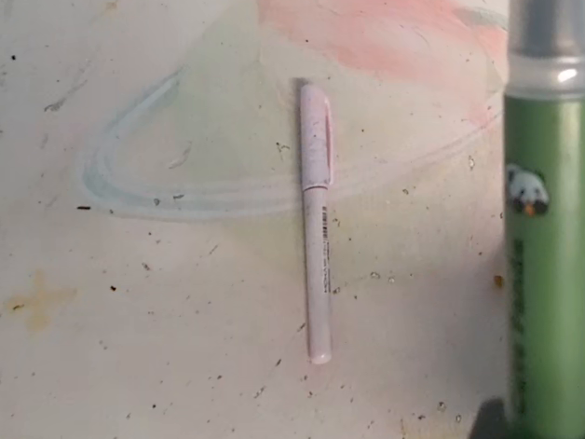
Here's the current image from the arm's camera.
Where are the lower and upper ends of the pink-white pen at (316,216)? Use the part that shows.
(318,365) and (314,79)
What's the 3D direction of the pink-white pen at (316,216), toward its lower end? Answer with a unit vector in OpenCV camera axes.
[0.04, 0.97, -0.24]
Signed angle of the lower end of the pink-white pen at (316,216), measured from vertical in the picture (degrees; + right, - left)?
1
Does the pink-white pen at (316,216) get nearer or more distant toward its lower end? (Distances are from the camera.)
nearer
